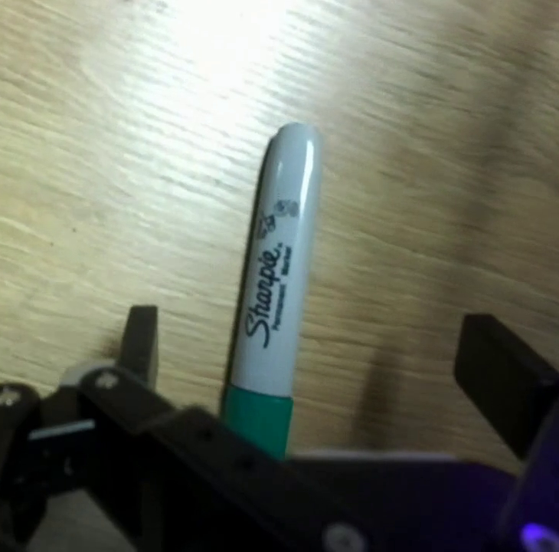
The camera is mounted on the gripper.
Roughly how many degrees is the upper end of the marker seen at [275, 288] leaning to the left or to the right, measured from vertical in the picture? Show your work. Ends: upper [299, 123]; lower [250, 452]
Result: Right by 9°
